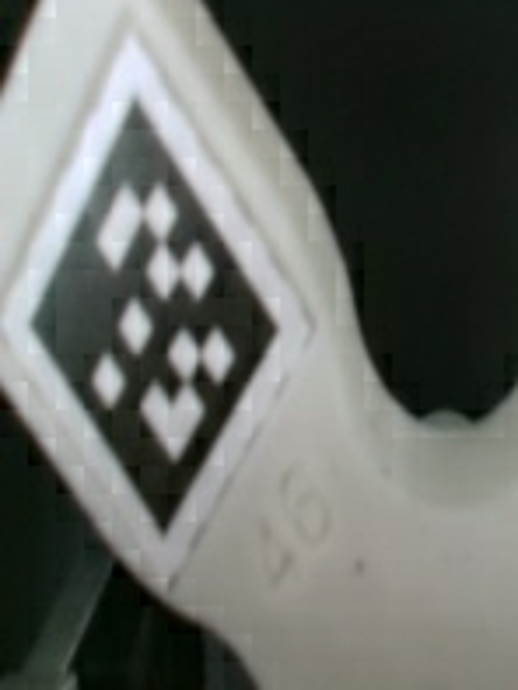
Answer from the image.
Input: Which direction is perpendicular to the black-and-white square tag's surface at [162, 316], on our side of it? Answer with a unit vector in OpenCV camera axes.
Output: x=-0.26, y=0.31, z=-0.91
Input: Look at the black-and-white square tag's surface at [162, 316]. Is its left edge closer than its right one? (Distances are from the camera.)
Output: no
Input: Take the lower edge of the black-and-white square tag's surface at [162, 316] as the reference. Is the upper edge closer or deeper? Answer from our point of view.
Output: closer
